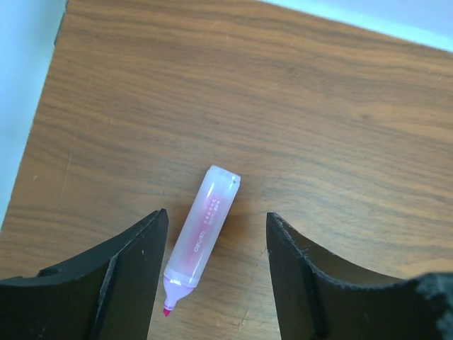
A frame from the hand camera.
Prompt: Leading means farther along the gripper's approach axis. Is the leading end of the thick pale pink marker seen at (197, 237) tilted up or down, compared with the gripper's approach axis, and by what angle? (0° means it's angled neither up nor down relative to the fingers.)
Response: 37° up

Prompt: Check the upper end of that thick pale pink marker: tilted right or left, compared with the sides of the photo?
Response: right

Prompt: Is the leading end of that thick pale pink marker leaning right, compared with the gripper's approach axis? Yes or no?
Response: yes

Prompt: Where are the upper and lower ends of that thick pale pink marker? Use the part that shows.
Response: (225, 169) and (164, 315)

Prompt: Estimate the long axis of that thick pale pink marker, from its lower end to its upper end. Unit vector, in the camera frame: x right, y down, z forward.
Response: x=0.39, y=-0.92, z=0.09

